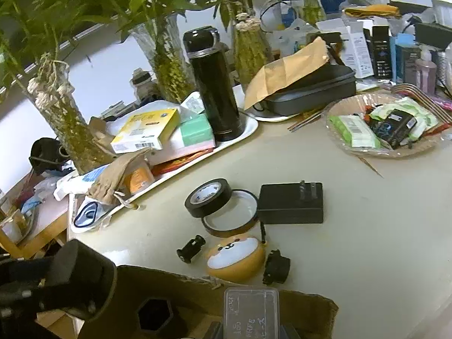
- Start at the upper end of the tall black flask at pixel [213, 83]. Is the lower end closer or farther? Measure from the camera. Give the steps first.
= Ends: lower [231, 139]; upper [196, 29]
Axis, upper to lower (right, down, forward): x=0.28, y=0.80, z=0.53
Result: farther
